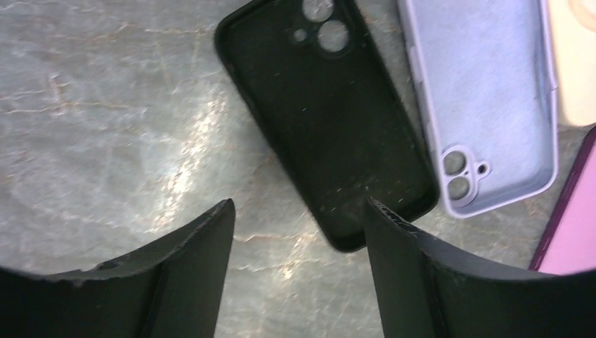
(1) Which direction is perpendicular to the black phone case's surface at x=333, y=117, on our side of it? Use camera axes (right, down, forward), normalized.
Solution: x=0.05, y=0.23, z=-0.97
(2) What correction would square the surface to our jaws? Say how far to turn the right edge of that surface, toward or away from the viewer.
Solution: turn it toward the viewer by 3 deg
